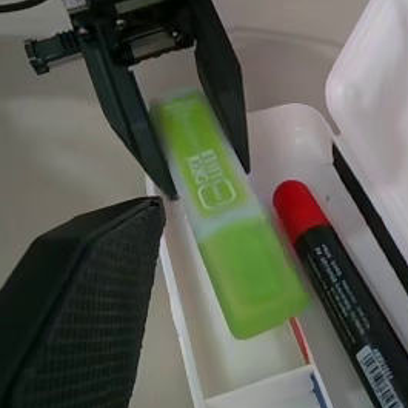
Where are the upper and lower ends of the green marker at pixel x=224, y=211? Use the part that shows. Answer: x=174, y=96 and x=274, y=327
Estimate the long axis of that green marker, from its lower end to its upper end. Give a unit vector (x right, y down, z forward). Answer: (-0.32, -0.78, 0.53)
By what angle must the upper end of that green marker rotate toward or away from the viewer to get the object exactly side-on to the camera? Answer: turn it 32 degrees toward the viewer
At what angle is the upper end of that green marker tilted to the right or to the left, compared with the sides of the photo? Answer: 23 degrees left
